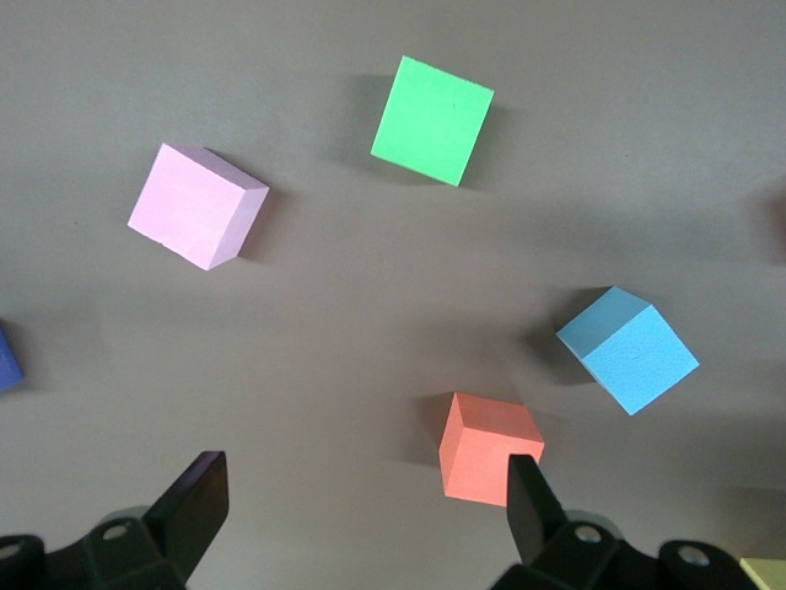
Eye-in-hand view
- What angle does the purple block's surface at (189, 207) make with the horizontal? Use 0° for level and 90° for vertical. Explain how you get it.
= Normal (right, down, forward): [-0.02, 0.24, -0.97]
Up: [-0.03, 0.24, -0.97]
Result: 1°
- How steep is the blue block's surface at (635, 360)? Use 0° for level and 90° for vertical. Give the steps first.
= Normal (right, down, forward): [-0.04, 0.22, -0.98]
Up: [-0.03, 0.24, -0.97]
Result: 2°
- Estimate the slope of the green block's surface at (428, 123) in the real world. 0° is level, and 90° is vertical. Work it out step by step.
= Normal (right, down, forward): [-0.02, 0.24, -0.97]
Up: [-0.03, 0.24, -0.97]
Result: 1°
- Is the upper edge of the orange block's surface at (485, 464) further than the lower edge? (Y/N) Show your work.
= Normal (right, down, forward): [-0.02, 0.22, -0.98]
Result: N
